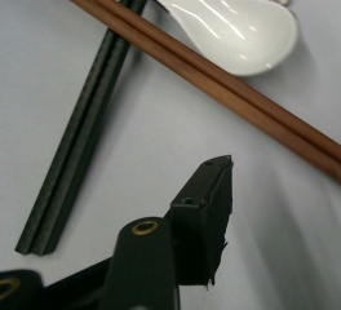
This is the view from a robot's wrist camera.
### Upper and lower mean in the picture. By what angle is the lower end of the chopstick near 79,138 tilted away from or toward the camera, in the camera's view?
Toward the camera by 2 degrees.

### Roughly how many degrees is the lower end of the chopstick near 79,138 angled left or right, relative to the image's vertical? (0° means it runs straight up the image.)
Left by 21 degrees.

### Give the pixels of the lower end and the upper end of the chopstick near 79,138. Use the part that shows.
34,254 and 118,35

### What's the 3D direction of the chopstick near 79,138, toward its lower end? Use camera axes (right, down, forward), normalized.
[-0.29, 0.95, -0.06]

